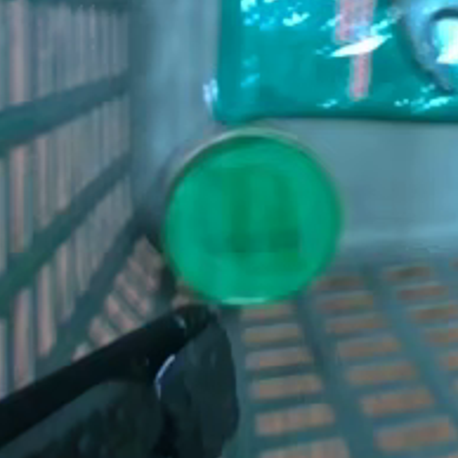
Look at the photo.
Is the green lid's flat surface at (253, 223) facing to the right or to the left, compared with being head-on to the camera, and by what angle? right by 7°
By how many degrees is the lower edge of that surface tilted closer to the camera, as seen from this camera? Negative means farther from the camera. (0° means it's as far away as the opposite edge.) -10
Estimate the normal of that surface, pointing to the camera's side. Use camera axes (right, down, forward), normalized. x=0.09, y=0.17, z=-0.98
